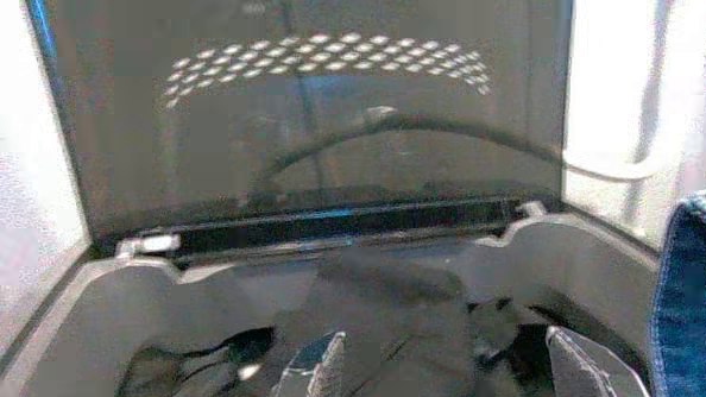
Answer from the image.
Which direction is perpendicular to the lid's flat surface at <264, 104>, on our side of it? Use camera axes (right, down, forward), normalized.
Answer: (0.20, 0.27, -0.94)
